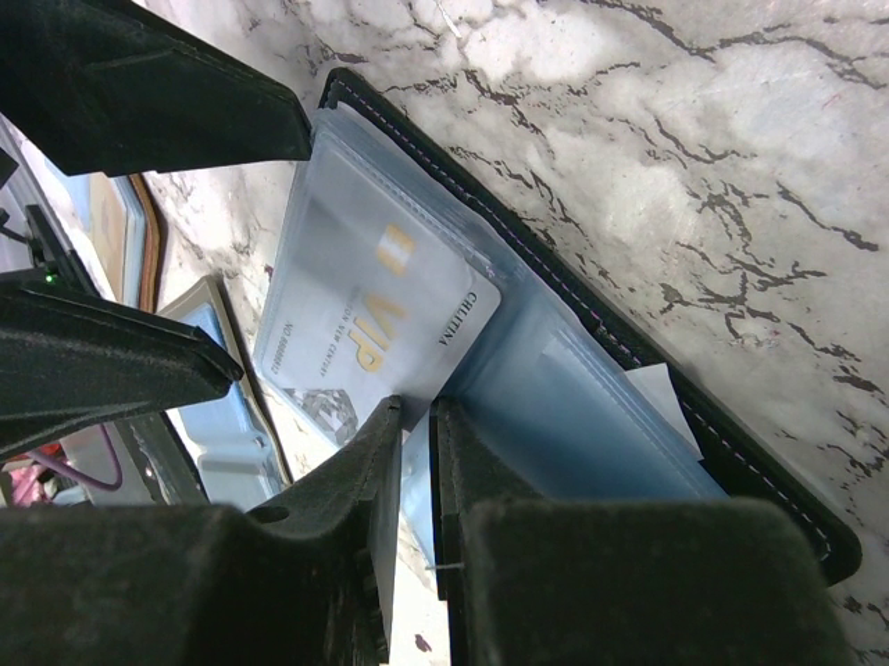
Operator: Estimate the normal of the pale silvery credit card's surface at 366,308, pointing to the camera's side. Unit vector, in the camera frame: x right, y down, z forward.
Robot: [-0.56, 0.40, -0.73]
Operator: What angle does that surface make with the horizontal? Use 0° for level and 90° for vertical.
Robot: 12 degrees
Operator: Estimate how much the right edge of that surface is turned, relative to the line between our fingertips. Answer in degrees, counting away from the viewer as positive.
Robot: -34
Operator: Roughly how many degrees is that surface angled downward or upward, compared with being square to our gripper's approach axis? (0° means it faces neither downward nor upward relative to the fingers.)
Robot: up by 22 degrees
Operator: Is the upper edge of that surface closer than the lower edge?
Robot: yes
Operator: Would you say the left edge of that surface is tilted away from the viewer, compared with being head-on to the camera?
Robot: yes
